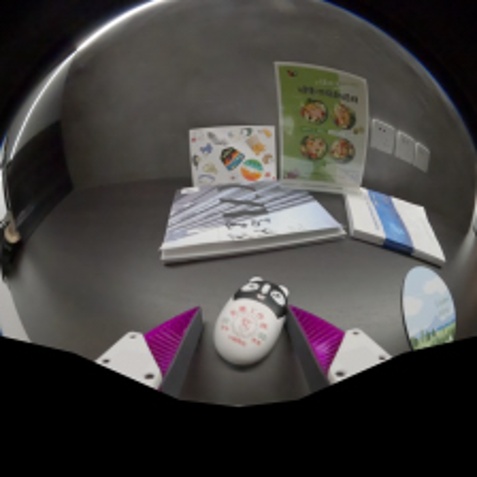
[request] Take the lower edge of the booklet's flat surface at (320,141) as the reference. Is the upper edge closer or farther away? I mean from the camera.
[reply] Closer
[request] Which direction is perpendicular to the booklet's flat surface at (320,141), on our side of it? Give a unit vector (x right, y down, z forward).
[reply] x=-0.16, y=0.63, z=-0.76
